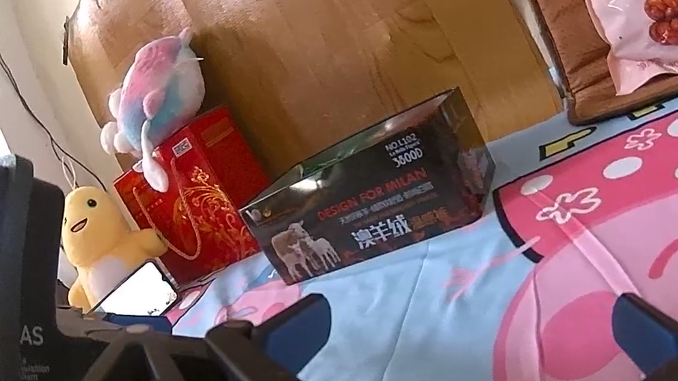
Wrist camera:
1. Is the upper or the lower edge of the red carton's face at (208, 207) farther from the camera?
Lower.
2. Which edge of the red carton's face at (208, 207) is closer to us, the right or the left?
Right.
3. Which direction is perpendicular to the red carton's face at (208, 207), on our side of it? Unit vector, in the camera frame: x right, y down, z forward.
[-0.28, 0.40, -0.87]
